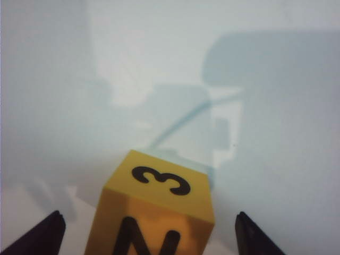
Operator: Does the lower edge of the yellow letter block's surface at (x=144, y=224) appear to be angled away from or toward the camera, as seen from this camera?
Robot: away from the camera
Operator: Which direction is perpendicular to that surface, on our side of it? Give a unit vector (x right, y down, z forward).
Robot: (-0.05, 0.17, -0.98)
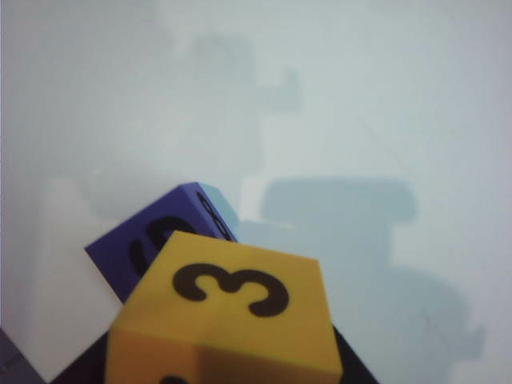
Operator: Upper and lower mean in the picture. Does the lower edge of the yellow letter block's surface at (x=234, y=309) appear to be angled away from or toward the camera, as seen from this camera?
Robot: toward the camera
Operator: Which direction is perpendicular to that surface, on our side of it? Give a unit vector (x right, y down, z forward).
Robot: (0.14, -0.95, -0.28)
